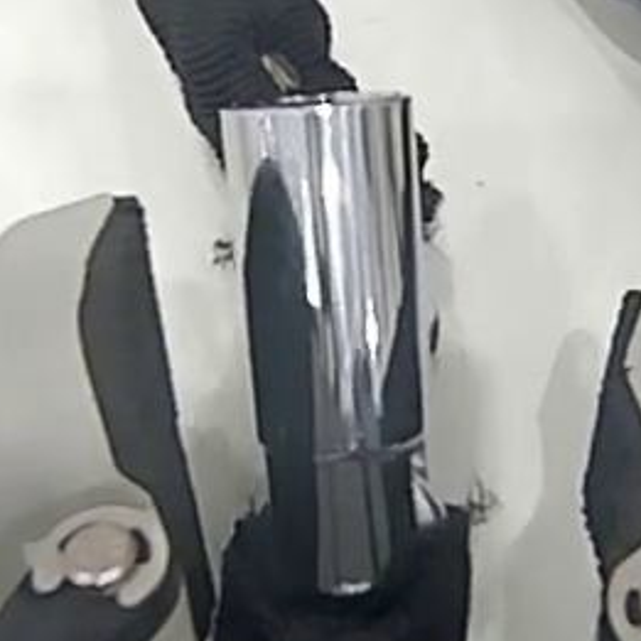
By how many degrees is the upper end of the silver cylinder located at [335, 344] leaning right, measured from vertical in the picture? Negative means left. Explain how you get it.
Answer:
Ends: upper [319, 96]; lower [351, 593]
Result: -4
